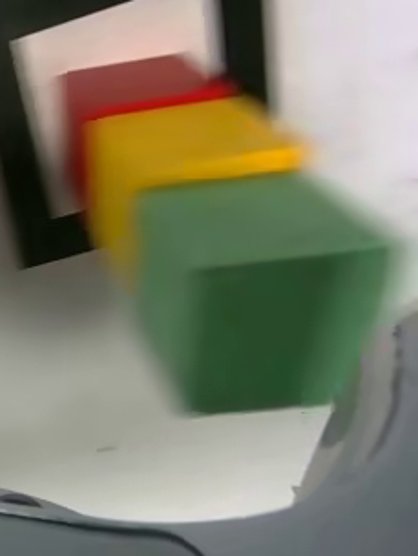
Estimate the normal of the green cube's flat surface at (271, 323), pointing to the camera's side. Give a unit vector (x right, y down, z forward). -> x=0.33, y=0.48, z=-0.81
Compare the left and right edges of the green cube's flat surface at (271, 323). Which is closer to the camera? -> The left edge.
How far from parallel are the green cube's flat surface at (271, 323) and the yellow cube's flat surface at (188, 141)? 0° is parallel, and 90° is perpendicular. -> 87 deg.
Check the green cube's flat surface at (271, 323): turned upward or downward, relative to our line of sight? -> Downward.
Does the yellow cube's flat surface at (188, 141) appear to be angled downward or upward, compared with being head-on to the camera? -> Upward.
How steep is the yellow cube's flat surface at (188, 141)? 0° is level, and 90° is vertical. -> 90 deg.
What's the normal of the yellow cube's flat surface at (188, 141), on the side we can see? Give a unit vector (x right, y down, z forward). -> x=0.03, y=-0.83, z=-0.55
